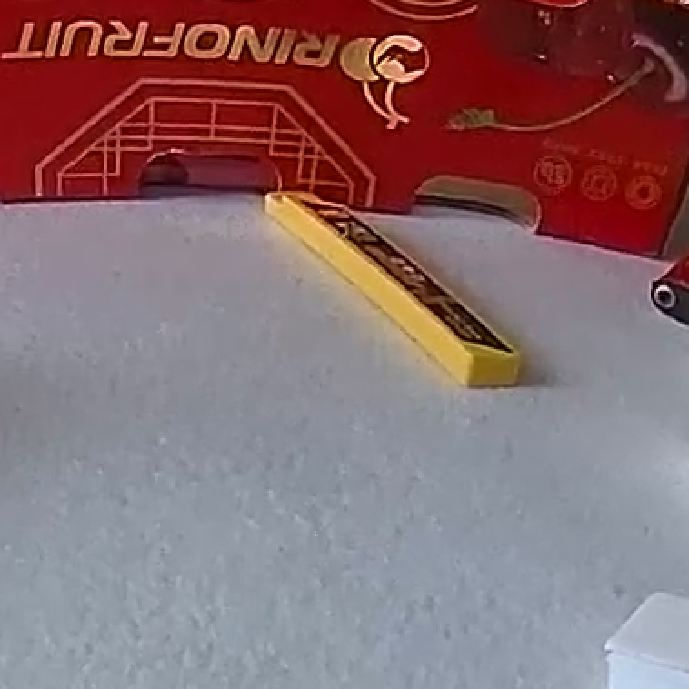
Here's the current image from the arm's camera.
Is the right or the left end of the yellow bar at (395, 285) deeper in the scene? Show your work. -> Ends: left (272, 191); right (512, 387)
Axis, right to left (right, down, forward): [-0.48, -0.48, 0.74]
Result: the left end
